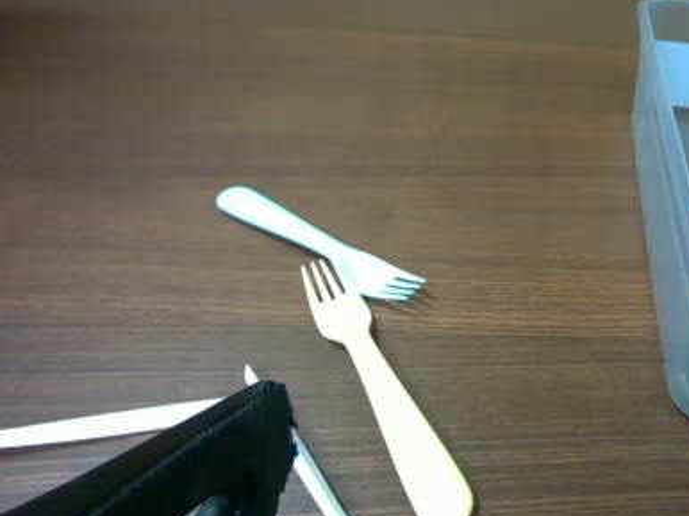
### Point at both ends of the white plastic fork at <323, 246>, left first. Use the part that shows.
<222, 191> and <415, 297>

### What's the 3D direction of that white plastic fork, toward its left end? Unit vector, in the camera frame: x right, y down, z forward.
[-0.69, -0.41, 0.60]

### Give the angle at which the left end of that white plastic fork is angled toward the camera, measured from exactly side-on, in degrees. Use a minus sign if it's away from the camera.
-40

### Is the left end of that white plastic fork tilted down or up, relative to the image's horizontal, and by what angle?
Up by 29°

